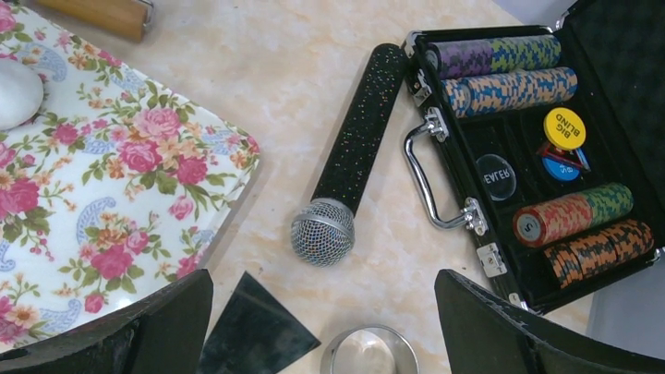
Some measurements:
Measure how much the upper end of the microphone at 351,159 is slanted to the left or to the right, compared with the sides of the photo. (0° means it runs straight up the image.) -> 21° to the right
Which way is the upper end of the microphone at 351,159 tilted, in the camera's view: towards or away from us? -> away from us
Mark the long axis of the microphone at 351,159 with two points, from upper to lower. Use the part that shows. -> 394,44 and 311,264
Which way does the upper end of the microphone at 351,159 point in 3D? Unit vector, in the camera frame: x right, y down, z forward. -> [0.31, -0.78, 0.54]
